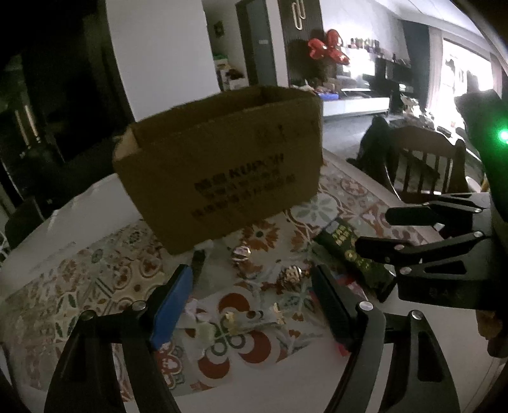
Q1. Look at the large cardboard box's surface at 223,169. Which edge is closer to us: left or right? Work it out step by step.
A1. Normal (right, down, forward): (0.41, 0.61, -0.68)
Result: The left edge.

